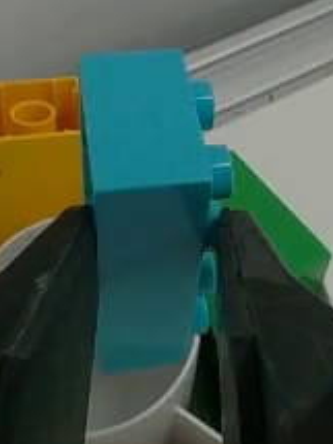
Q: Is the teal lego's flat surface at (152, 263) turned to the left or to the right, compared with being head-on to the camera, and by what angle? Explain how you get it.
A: Normal (right, down, forward): (0.08, 0.82, -0.56)
Result: 8° right.
